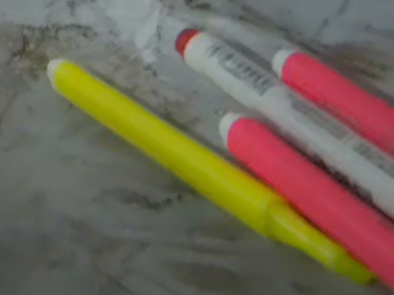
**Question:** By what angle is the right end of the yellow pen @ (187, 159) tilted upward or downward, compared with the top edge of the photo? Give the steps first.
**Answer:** Ends: right (371, 284); left (47, 64)
Result: 34 deg down

